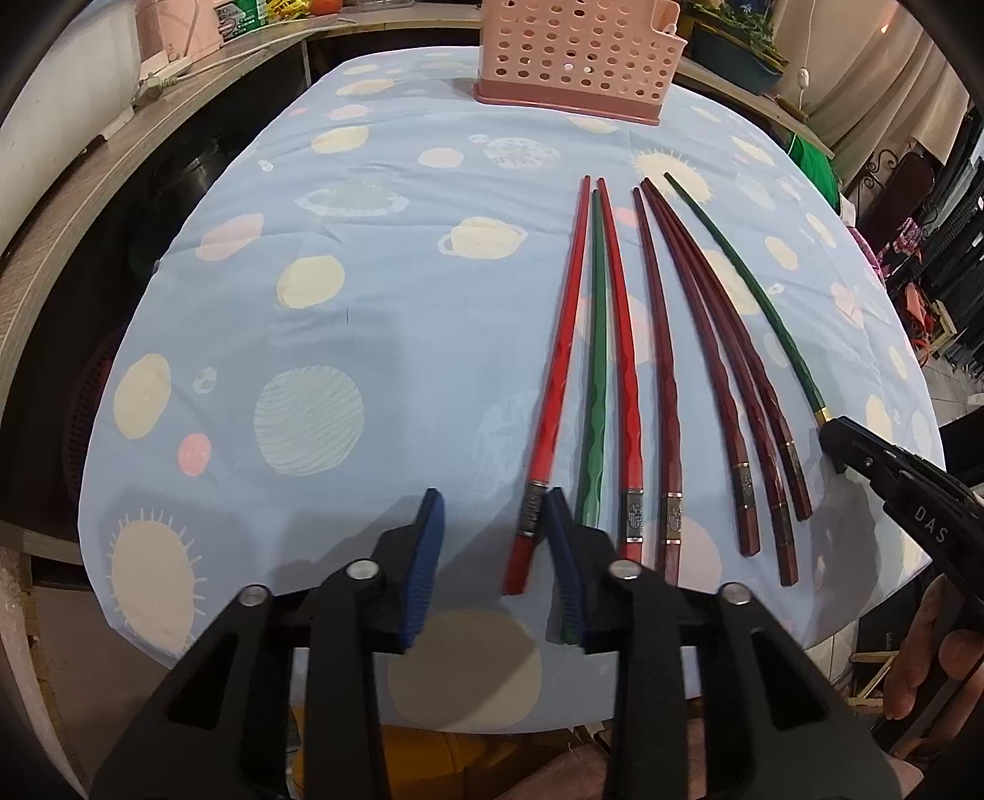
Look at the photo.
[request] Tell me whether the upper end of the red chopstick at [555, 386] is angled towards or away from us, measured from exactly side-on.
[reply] away from us
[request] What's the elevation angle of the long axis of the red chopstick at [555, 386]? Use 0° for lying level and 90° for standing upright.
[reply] 0 degrees
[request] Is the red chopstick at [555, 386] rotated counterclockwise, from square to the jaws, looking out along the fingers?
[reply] no
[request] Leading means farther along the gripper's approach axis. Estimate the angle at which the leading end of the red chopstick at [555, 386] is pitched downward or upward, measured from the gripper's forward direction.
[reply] upward by 50 degrees
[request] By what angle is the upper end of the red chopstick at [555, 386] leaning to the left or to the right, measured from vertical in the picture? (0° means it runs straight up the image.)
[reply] to the right by 10 degrees
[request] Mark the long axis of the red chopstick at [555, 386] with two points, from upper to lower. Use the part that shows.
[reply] [587, 176] and [511, 595]
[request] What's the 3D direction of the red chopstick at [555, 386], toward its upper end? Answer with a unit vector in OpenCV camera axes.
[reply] [0.23, -0.88, 0.41]
